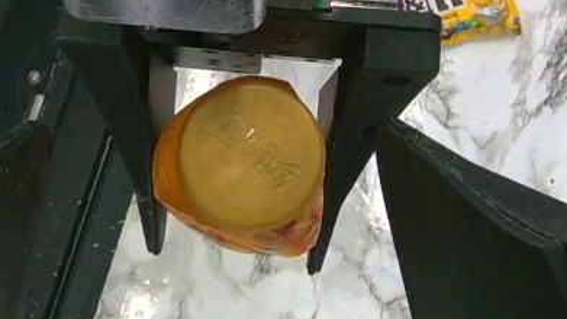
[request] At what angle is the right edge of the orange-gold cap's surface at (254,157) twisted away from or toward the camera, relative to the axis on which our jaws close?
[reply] 1° toward
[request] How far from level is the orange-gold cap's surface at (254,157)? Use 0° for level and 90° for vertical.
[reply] 5°
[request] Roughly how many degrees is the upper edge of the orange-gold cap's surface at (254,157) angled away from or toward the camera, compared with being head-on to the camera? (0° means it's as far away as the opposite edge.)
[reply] 7° away
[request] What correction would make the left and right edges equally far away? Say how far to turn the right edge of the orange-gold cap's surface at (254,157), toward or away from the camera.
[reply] 0°
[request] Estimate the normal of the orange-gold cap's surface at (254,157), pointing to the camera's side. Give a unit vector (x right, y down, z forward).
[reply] (0.06, -0.11, -0.99)
